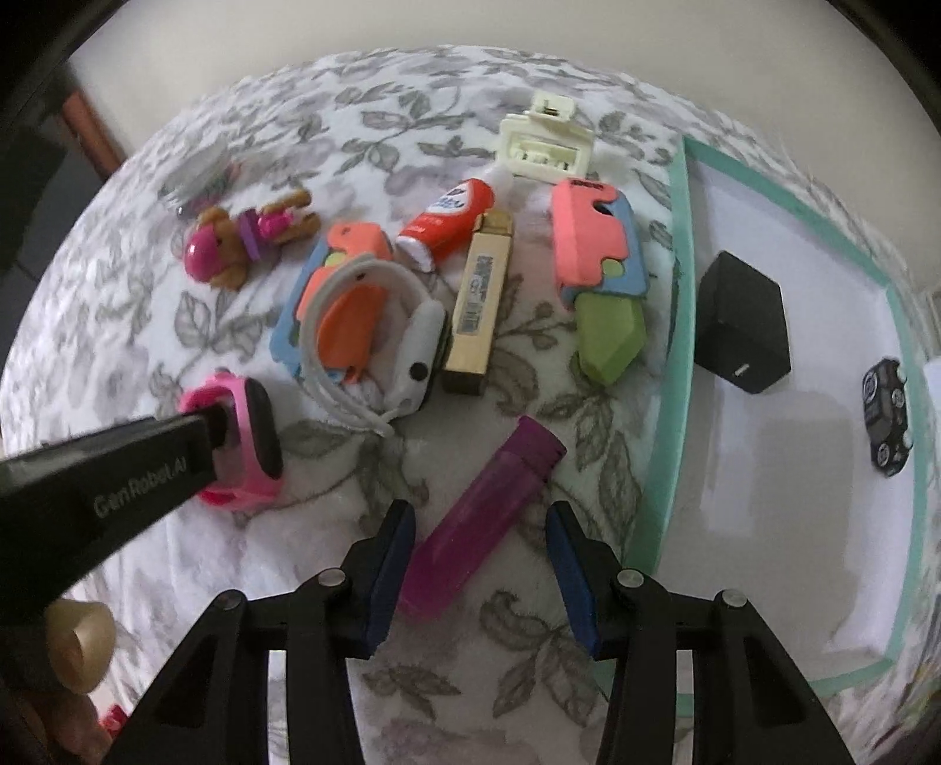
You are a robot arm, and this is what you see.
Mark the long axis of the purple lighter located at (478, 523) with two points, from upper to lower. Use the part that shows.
(548, 430) and (404, 612)

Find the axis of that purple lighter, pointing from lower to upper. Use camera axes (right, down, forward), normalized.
[0.61, -0.75, 0.23]

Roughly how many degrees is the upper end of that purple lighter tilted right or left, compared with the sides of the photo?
Right by 38 degrees

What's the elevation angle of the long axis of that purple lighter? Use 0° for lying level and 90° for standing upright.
2 degrees

